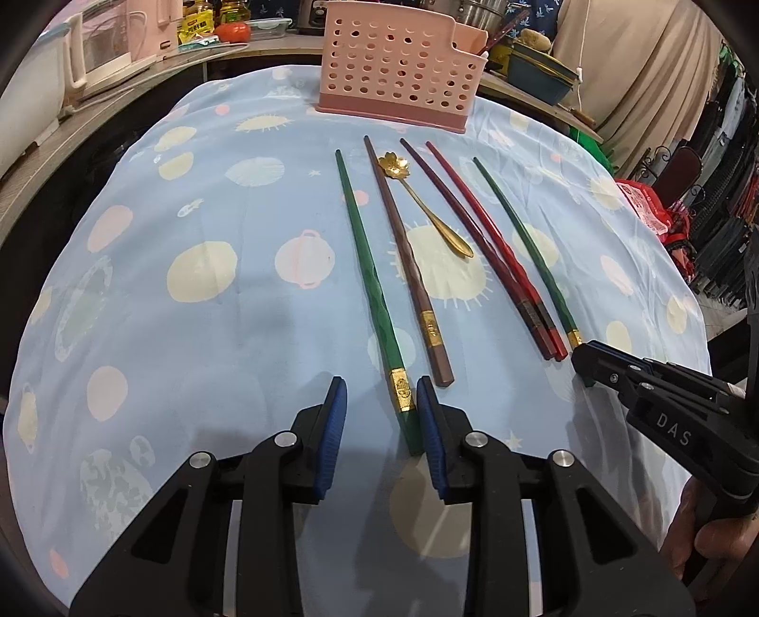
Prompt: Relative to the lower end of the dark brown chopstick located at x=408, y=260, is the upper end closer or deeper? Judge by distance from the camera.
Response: Deeper.

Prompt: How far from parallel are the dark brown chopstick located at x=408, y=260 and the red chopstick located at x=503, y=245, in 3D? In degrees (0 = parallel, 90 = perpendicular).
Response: 5 deg.

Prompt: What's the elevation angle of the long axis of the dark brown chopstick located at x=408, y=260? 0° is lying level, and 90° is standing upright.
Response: 0 deg.

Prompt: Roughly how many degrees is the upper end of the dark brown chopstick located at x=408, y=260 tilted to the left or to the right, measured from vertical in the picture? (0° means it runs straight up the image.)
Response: 18 deg to the left.

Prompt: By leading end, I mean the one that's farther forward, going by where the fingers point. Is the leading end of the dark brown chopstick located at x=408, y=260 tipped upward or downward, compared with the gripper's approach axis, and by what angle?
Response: 45 deg upward.

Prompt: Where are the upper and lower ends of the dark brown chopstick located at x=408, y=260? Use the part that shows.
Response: x=364, y=136 and x=446, y=386

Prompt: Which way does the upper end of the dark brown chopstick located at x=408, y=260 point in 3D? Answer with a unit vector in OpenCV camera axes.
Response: (-0.19, -0.85, 0.49)

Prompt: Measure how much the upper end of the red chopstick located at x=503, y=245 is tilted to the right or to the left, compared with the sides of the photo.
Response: 33 deg to the left.

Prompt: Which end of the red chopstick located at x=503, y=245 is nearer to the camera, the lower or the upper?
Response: The lower end.

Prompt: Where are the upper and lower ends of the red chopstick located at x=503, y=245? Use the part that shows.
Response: x=426, y=142 and x=564, y=358

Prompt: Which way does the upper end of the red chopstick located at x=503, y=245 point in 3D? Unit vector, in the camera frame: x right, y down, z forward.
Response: (-0.27, -0.84, 0.47)

